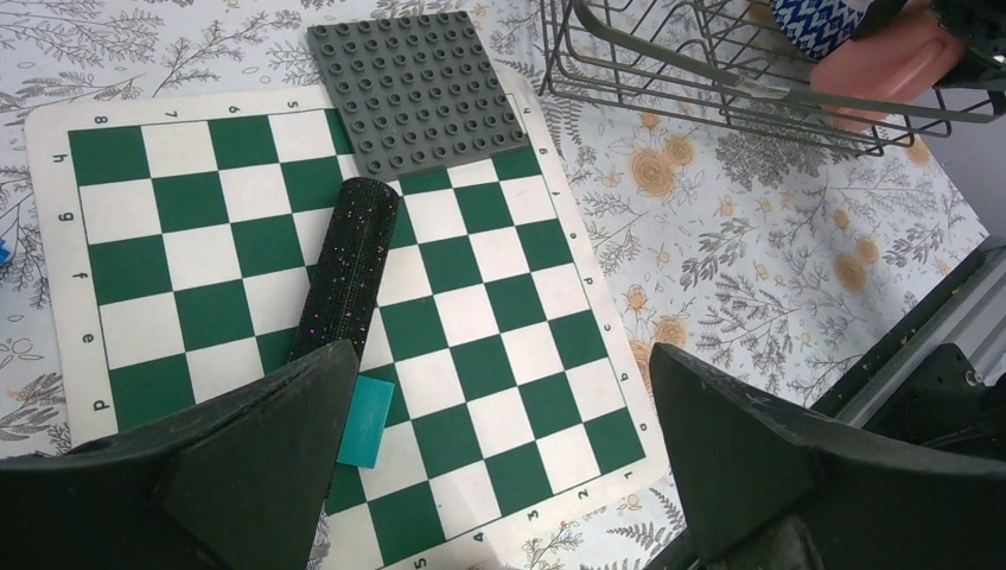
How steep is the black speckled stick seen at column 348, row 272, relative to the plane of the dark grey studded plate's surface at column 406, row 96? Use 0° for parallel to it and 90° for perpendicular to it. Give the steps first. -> Ends: upper column 374, row 180; lower column 323, row 366
Axis, lower to upper (right, down, forward): x=0.15, y=-0.92, z=0.35
Other normal: x=0.29, y=-0.30, z=-0.91
Result: 0 degrees
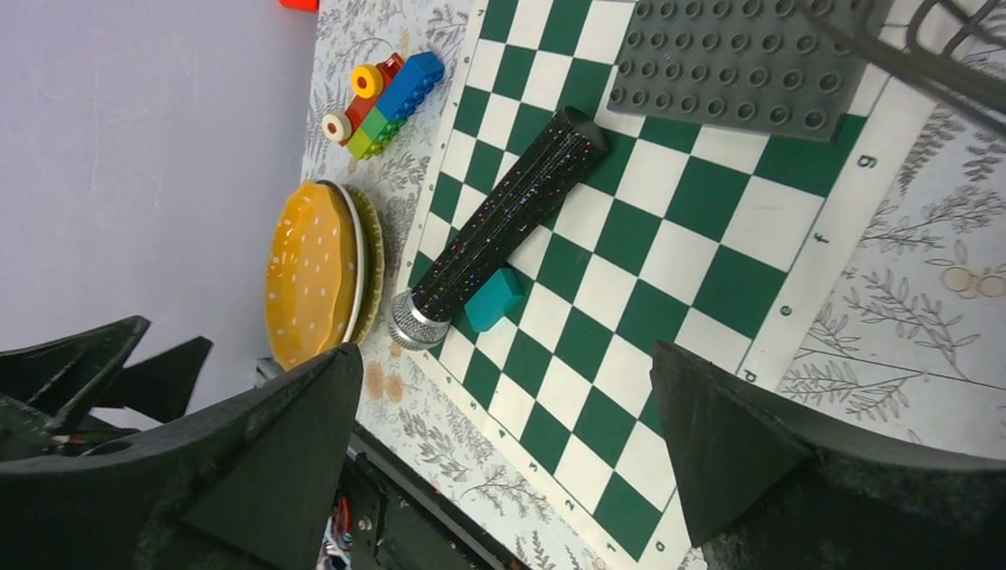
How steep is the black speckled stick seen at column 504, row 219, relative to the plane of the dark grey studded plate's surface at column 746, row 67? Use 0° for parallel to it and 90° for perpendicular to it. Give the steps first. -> Ends: upper column 591, row 120; lower column 421, row 314
Axis, lower to upper (right, down, forward): x=0.58, y=-0.59, z=-0.57
Other normal: x=-0.73, y=-0.04, z=-0.68
Result: 1 degree
